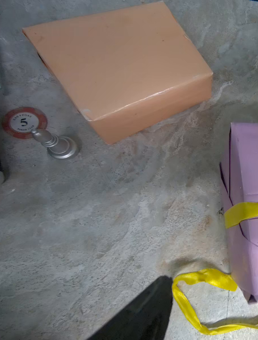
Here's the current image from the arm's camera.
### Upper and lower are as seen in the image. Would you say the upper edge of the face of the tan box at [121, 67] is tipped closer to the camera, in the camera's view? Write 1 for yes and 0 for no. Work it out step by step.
Normal (right, down, forward): x=-0.24, y=-0.28, z=-0.93
Result: 0

